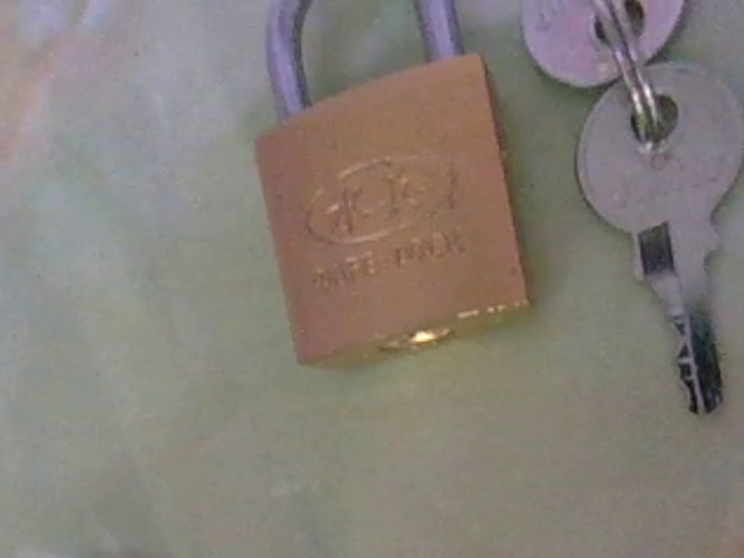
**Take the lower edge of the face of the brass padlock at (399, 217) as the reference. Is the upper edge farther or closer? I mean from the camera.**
Farther.

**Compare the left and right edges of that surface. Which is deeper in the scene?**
Left.

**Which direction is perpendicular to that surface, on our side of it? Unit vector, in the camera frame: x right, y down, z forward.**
[-0.35, -0.15, -0.93]

